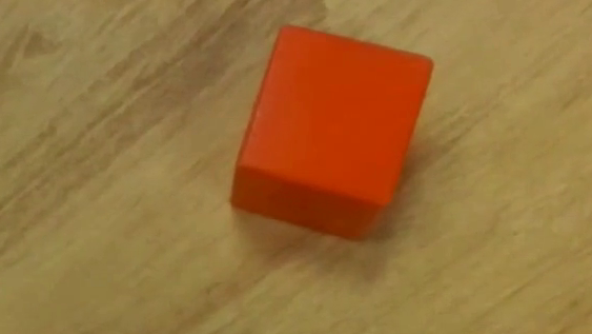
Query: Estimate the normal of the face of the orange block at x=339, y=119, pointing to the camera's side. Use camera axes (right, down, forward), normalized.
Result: [0.12, -0.32, -0.94]
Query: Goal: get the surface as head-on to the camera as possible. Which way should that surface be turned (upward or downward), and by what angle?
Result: turn it down by 22°
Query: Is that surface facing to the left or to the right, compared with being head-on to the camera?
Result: right
